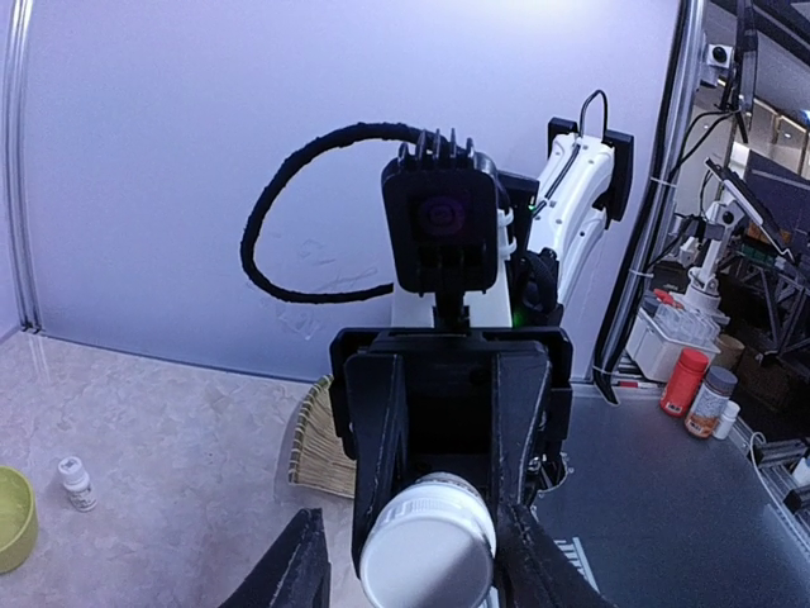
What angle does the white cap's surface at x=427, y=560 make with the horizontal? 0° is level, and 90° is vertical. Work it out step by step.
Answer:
Normal (right, down, forward): x=-0.08, y=-0.11, z=-0.99
Up: x=0.15, y=-0.91, z=-0.39
Result: 61°
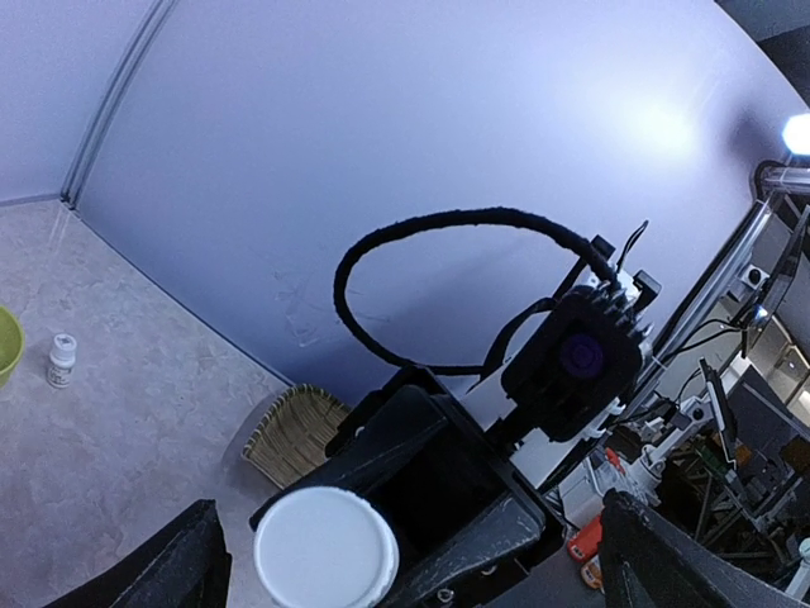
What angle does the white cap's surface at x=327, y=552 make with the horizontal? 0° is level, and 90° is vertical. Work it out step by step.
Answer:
Normal (right, down, forward): x=-0.06, y=-0.50, z=-0.86
Up: x=0.57, y=-0.78, z=-0.27
Result: 54°
